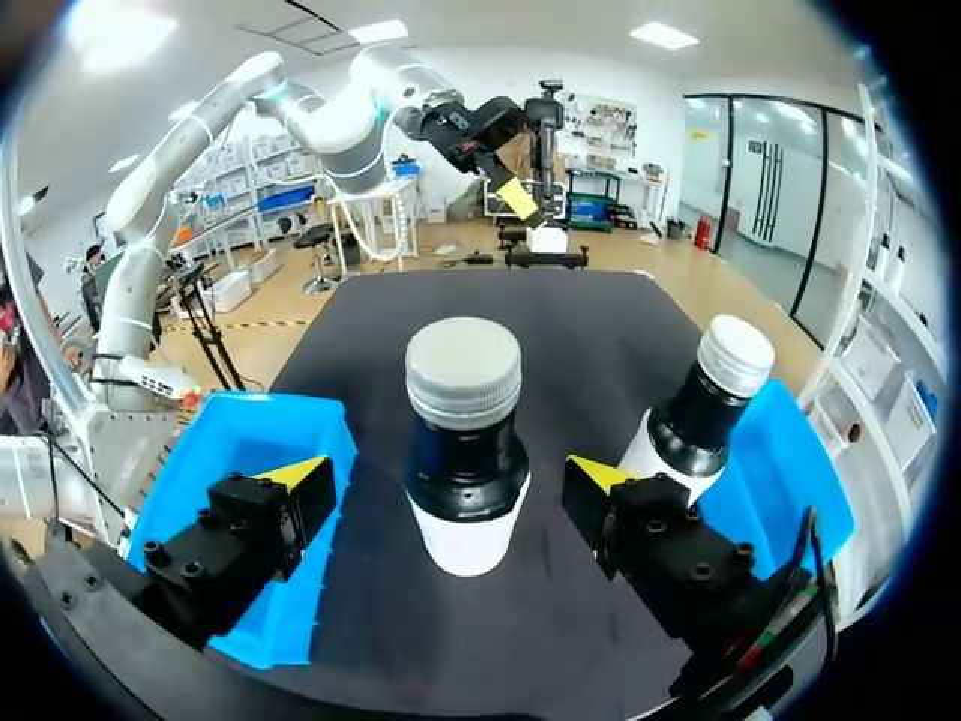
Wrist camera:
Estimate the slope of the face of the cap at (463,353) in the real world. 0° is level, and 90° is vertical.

6°

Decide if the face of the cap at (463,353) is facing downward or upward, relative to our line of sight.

upward

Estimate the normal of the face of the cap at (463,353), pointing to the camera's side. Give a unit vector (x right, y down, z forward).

[0.03, -0.71, -0.70]

